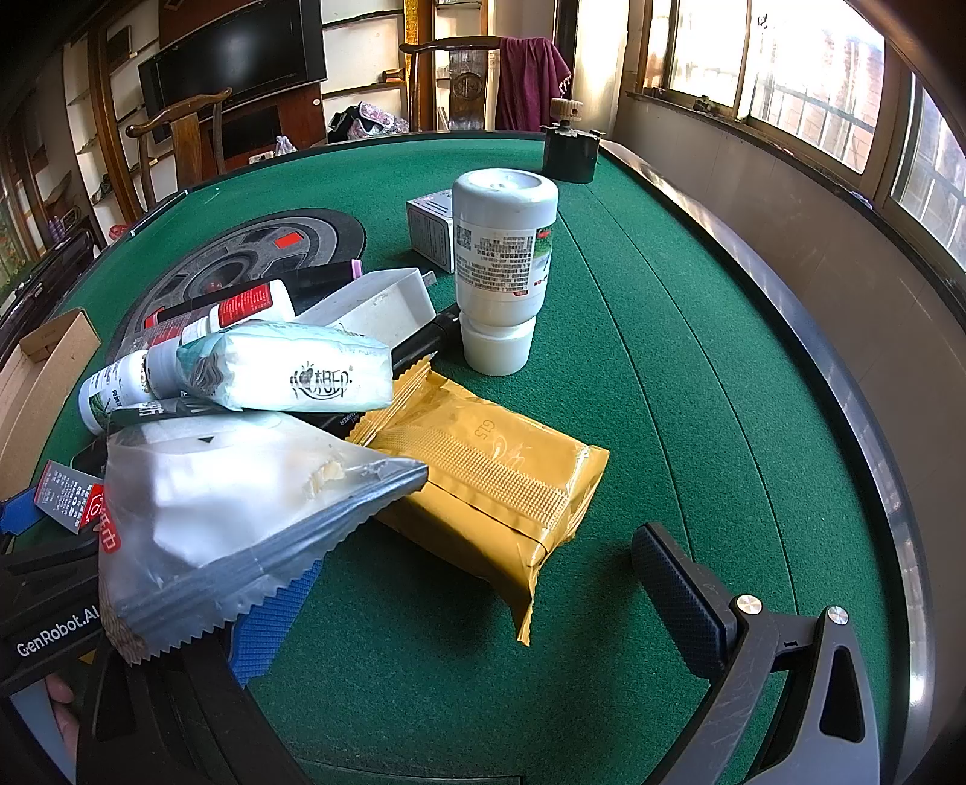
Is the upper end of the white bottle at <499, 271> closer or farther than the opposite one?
closer
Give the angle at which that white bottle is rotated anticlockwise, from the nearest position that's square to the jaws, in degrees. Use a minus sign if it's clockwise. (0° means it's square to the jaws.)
0
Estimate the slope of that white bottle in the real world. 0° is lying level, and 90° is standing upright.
89 deg
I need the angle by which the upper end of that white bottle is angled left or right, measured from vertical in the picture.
right by 3 deg
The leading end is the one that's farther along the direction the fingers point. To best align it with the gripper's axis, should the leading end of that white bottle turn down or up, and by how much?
turn it up by 51 deg
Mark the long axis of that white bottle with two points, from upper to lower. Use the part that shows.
<504, 169> and <494, 375>
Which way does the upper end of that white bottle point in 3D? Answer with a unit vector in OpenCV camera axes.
x=0.02, y=-0.65, z=-0.76
